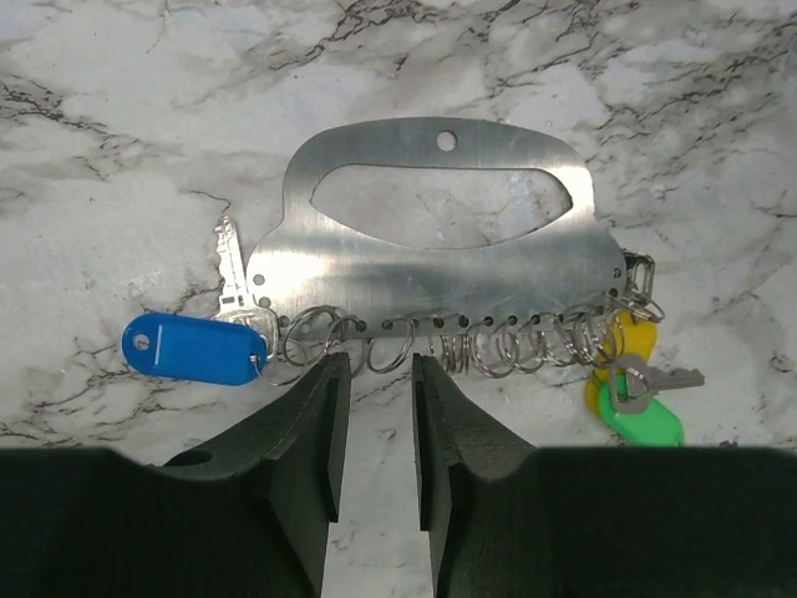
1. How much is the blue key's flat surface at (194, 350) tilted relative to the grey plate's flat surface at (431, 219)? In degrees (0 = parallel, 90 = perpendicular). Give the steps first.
Normal (right, down, forward): x=0.15, y=0.00, z=-0.99
Other normal: x=0.18, y=0.03, z=-0.98
Result: 3 degrees
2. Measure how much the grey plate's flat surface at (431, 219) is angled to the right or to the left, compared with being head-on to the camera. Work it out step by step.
Normal (right, down, forward): x=0.18, y=0.03, z=-0.98
Result: right by 14 degrees
